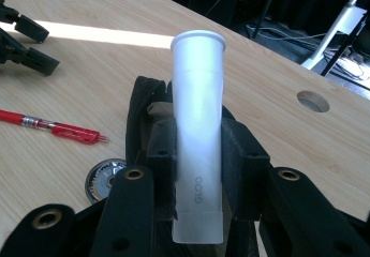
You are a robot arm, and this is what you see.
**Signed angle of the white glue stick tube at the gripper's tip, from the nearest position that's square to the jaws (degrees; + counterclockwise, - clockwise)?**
-1

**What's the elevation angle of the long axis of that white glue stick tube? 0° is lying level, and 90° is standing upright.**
31 deg.

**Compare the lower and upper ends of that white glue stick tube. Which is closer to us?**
Lower.

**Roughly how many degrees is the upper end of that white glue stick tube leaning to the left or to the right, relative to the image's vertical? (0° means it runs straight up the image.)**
0 deg.

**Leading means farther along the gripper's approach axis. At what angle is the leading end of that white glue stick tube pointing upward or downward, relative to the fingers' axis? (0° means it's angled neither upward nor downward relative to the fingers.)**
Up by 62 deg.

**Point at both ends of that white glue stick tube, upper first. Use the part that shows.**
<198, 30> and <198, 244>

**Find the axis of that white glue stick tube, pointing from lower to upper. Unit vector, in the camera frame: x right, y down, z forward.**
(0.01, -0.99, 0.17)

